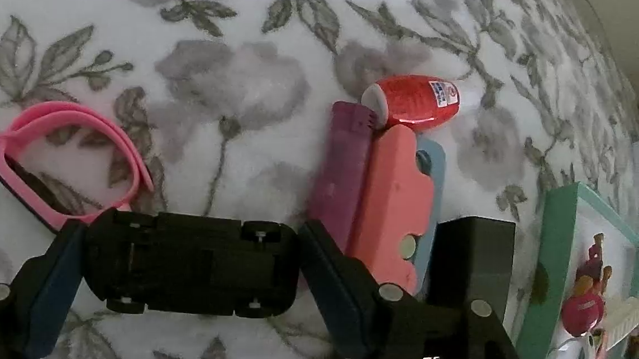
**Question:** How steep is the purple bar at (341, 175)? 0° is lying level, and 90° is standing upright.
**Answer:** 1 deg.

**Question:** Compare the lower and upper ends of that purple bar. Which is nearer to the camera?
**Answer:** The lower end.

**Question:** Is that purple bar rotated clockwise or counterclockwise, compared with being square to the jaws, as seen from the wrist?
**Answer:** Clockwise.

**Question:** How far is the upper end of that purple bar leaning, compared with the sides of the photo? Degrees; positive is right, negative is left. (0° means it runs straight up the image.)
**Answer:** 12

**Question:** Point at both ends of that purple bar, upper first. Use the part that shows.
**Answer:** (354, 103) and (324, 246)

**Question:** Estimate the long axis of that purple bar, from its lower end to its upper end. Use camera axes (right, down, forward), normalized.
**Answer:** [0.22, -0.95, 0.23]

